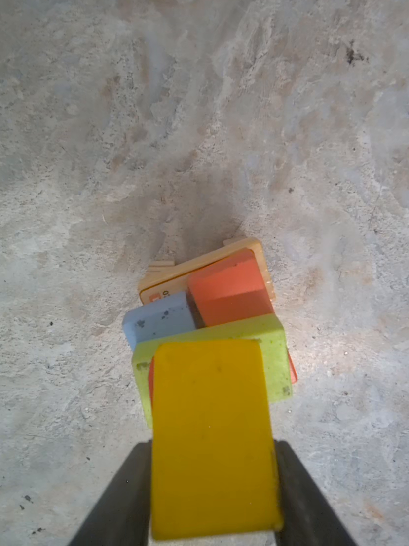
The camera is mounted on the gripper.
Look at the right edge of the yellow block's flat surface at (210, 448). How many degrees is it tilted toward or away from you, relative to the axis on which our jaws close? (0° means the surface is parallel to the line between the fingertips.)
0°.
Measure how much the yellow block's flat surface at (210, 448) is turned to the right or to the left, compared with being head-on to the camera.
Right by 1°.
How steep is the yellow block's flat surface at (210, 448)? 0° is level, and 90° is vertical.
43°.
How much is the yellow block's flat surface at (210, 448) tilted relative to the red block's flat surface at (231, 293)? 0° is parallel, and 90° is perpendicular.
40°.
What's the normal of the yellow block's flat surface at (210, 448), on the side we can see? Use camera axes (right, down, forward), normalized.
(0.00, -0.45, -0.89)
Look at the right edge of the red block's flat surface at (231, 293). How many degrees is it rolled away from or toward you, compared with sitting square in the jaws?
Away by 2°.
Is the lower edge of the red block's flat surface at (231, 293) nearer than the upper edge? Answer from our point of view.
Nope.
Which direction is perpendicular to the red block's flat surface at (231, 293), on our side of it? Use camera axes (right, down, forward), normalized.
(0.03, 0.23, -0.97)
